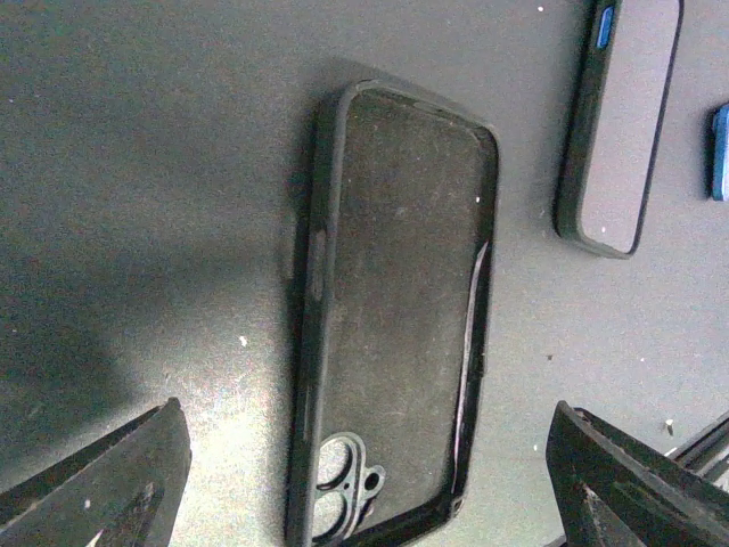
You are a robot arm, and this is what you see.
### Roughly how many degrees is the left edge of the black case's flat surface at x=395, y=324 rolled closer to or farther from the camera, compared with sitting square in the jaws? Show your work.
Normal (right, down, forward): x=0.62, y=0.11, z=-0.78
Line between the fingertips: x=1.00, y=0.00, z=-0.02
Result: 39 deg closer.

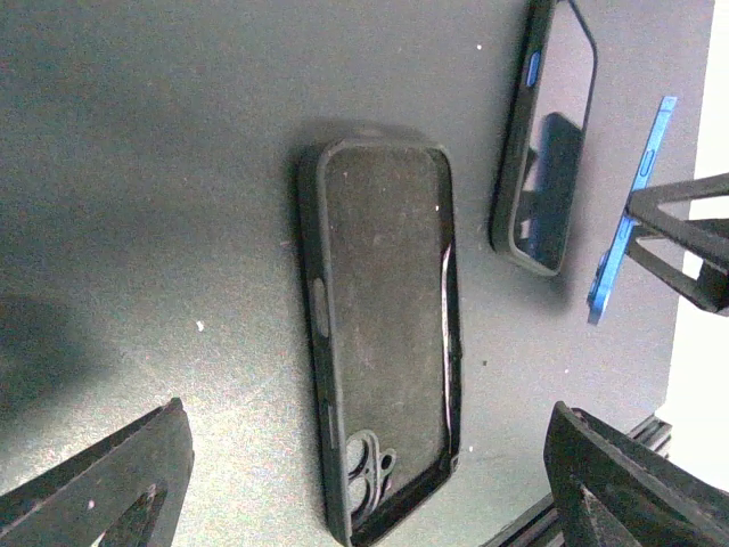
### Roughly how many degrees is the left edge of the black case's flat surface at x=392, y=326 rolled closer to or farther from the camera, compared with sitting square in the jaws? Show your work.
Normal (right, down, forward): x=0.71, y=0.09, z=-0.70
Line between the fingertips: x=1.00, y=0.00, z=-0.02
Result: 46 deg closer.

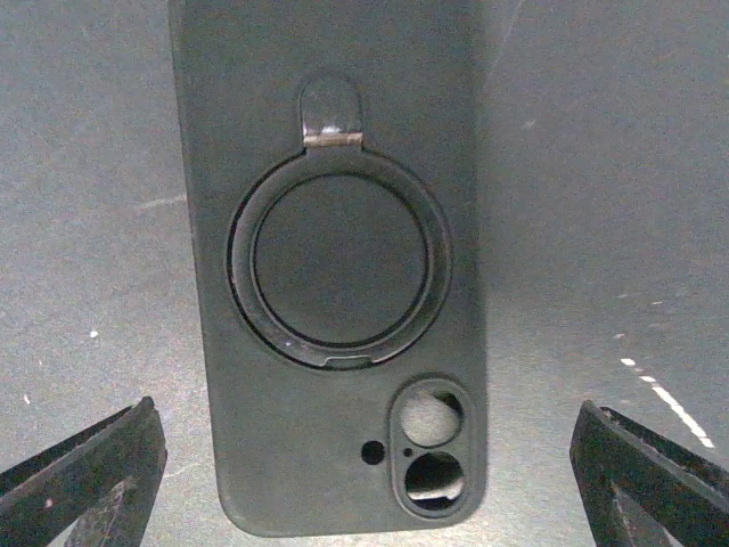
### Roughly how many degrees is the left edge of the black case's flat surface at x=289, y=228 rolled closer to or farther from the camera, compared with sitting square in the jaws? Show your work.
Normal (right, down, forward): x=0.01, y=0.09, z=-1.00
Line between the fingertips: x=1.00, y=0.00, z=-0.02
Result: 2 deg closer.

